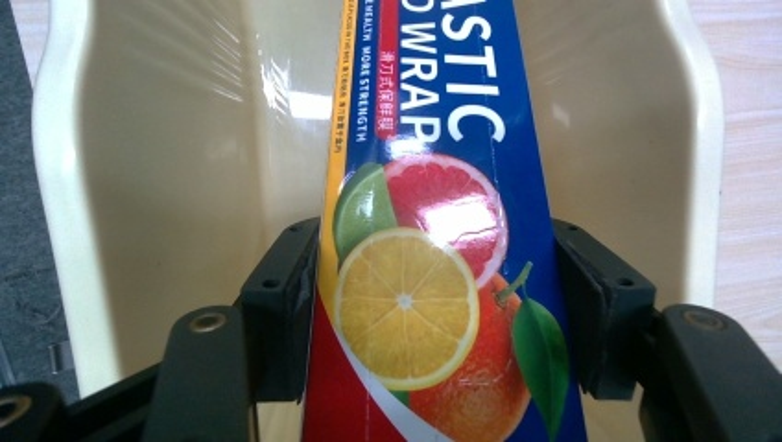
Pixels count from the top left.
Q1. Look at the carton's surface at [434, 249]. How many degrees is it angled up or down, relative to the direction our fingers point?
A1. Up by 37°

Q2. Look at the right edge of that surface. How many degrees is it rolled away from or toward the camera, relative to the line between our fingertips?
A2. Away from the camera by 1°

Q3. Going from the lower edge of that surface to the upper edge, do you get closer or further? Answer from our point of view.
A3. Further

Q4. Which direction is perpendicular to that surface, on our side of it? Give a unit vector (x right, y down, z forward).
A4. (0.01, -0.33, -0.94)

